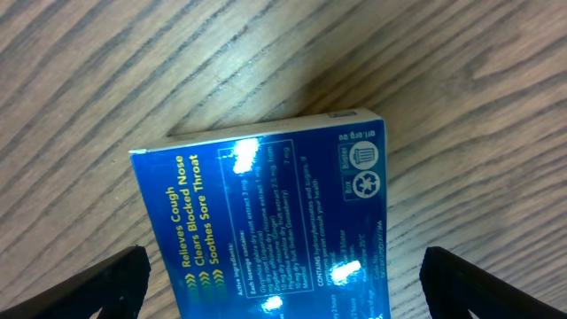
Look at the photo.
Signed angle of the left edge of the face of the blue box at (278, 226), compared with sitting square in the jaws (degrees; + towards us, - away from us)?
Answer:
-1
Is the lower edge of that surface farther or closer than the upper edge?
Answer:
Farther.
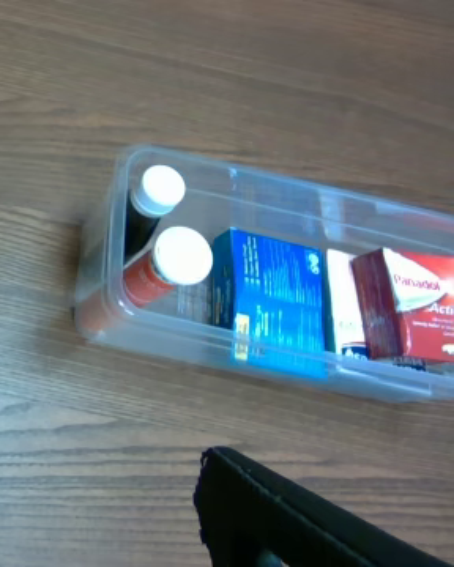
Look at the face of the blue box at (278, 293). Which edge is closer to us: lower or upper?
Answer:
Lower.
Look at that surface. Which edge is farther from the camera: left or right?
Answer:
Right.
